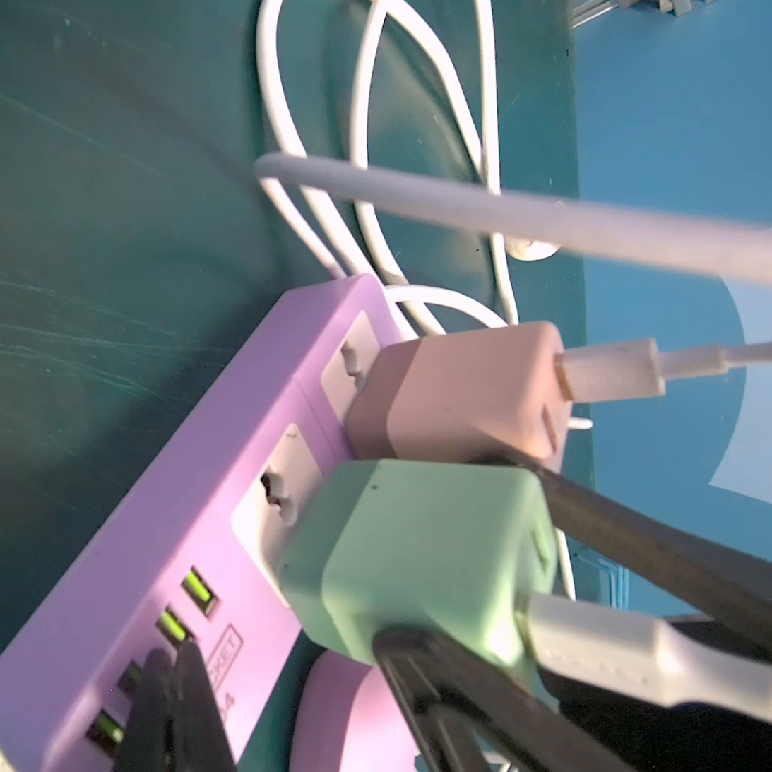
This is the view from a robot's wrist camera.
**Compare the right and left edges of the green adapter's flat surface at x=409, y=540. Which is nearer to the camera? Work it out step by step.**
Normal (right, down, forward): x=-0.26, y=-0.79, z=-0.55
Result: The right edge

